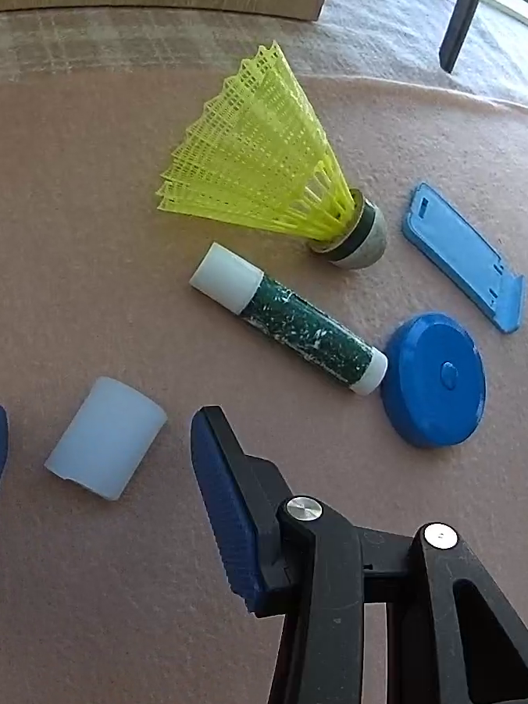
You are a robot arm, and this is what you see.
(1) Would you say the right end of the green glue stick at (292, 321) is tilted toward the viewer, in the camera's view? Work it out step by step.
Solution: Ends: right (381, 381); left (200, 262)
Axis, left to right (right, down, forward): x=0.82, y=0.52, z=0.24
Result: no
